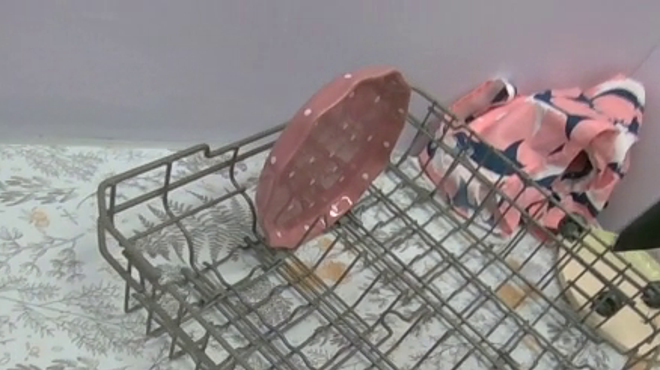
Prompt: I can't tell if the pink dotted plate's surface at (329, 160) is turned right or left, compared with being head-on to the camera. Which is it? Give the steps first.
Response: Normal (right, down, forward): x=0.72, y=0.60, z=-0.34
Result: Right.

